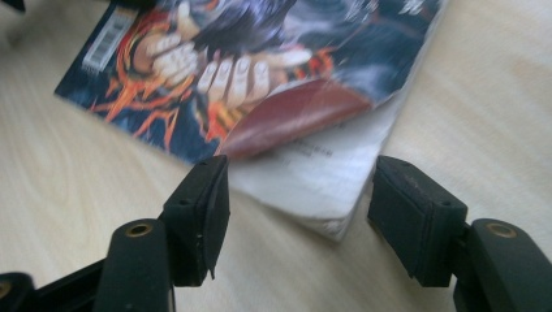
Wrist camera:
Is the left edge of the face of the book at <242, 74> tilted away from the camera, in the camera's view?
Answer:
yes
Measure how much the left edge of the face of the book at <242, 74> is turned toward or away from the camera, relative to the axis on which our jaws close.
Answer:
18 degrees away from the camera
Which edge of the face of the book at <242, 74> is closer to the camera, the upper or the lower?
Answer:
the lower edge
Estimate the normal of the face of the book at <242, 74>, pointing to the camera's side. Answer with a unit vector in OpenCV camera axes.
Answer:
x=-0.29, y=-0.26, z=-0.92
